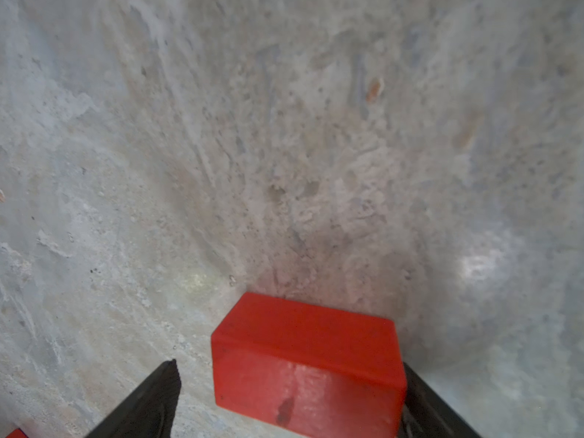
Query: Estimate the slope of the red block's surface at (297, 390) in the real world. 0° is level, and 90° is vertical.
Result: 3 degrees
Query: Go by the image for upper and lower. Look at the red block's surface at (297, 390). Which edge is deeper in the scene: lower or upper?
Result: lower
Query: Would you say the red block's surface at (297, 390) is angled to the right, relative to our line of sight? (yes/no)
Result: no
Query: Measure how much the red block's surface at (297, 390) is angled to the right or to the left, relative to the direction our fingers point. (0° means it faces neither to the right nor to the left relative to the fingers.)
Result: left by 18 degrees
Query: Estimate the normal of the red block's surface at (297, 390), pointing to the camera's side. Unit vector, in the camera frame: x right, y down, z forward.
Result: [-0.25, 0.18, -0.95]
